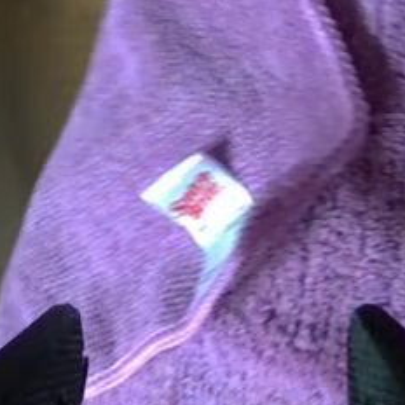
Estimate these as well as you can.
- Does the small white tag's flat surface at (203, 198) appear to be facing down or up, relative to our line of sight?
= Down
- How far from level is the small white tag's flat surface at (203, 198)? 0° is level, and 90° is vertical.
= 7 deg
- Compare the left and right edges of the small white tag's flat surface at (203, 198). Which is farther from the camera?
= The left edge
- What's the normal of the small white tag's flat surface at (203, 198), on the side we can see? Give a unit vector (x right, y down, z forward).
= x=-0.64, y=0.14, z=-0.76
